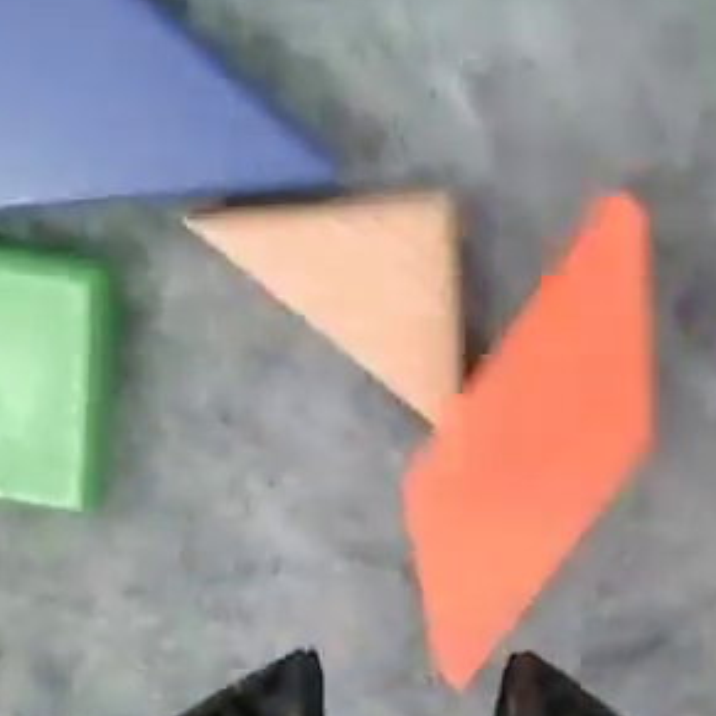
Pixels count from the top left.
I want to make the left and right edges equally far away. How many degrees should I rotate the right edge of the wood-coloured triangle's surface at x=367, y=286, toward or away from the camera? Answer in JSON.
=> {"turn": "away", "degrees": 1}
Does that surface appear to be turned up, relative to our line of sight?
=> no
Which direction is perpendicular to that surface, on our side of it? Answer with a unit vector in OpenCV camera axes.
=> (-0.02, 0.24, -0.97)
